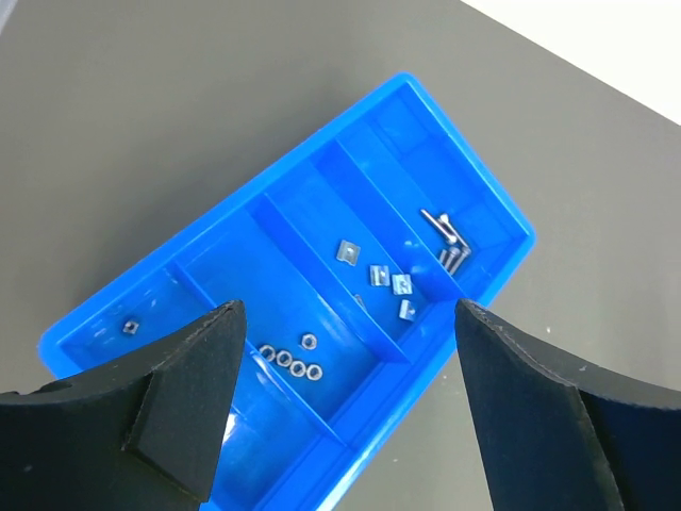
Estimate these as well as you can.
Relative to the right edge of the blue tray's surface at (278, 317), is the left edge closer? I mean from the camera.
Yes

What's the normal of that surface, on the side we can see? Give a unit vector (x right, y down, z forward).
(0.36, -0.20, -0.91)

